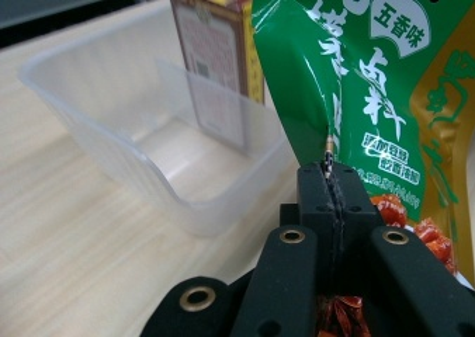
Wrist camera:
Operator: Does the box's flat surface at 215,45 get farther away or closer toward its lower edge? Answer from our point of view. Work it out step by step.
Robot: Normal (right, down, forward): x=-0.63, y=0.64, z=-0.43
Result: farther away
